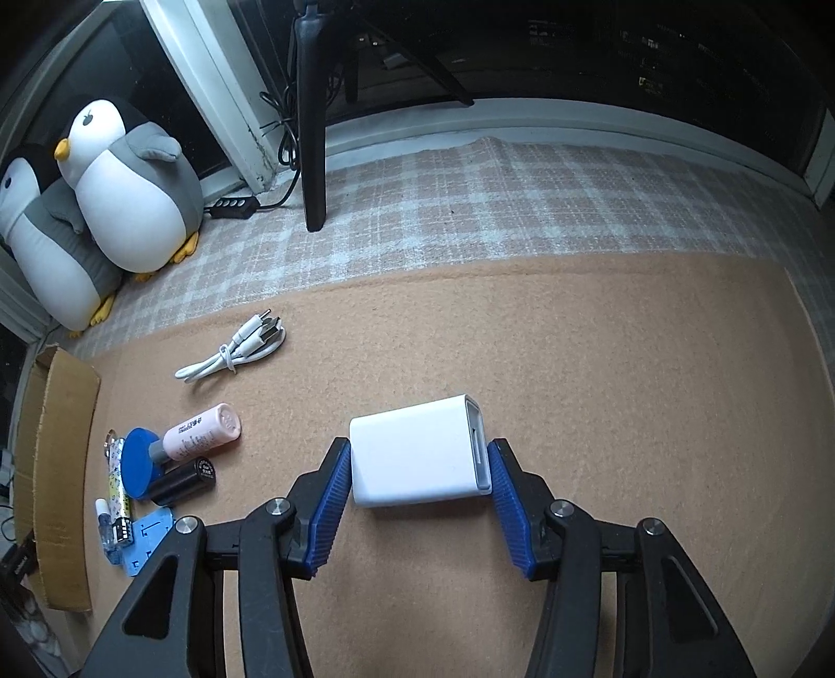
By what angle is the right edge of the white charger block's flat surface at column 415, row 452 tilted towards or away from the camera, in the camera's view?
20° towards
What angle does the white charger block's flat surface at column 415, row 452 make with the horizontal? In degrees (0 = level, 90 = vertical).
10°
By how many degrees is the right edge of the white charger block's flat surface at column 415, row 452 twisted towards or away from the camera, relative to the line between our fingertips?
19° towards
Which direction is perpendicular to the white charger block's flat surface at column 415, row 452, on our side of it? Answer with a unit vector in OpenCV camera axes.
[-0.33, -0.41, -0.85]
